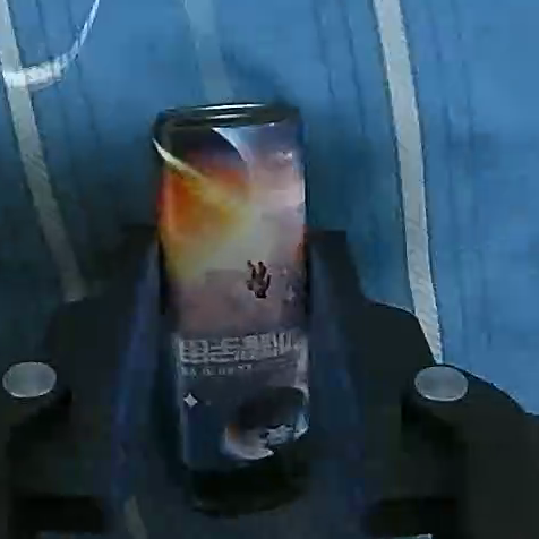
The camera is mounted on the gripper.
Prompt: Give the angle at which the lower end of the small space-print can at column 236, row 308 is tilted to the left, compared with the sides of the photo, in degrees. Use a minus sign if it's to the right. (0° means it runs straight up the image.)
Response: 0

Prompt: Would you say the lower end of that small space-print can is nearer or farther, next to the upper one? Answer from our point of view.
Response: farther

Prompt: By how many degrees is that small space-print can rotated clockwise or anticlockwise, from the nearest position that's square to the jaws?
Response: anticlockwise by 1°

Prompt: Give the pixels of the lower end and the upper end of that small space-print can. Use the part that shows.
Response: column 238, row 510 and column 234, row 104

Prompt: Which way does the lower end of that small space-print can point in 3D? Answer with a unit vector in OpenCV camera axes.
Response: (0.00, 0.95, 0.33)

